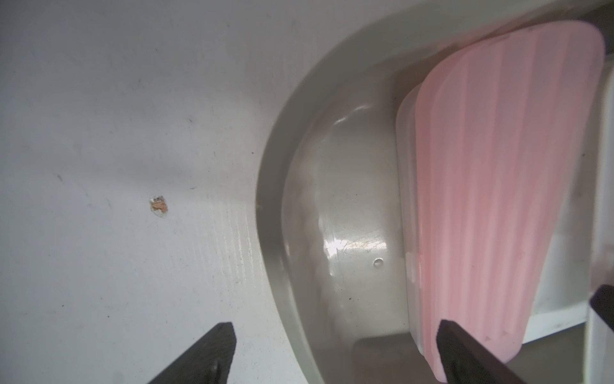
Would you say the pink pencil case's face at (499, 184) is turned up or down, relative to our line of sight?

Down.

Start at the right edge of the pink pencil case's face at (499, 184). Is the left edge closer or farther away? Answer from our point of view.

Closer.

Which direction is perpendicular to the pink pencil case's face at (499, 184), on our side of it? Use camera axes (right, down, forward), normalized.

x=0.11, y=0.36, z=-0.92

